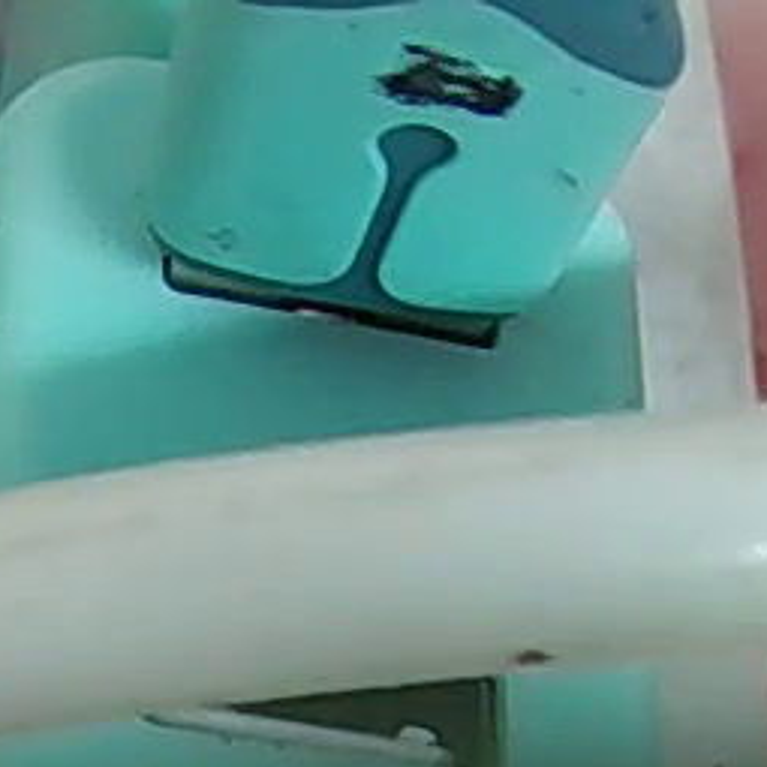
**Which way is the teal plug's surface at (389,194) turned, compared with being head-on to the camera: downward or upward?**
downward

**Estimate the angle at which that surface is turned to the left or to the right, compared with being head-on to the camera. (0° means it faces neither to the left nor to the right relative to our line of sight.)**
2 degrees to the right

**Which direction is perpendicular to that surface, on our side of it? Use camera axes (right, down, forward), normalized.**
(0.02, 0.65, -0.76)

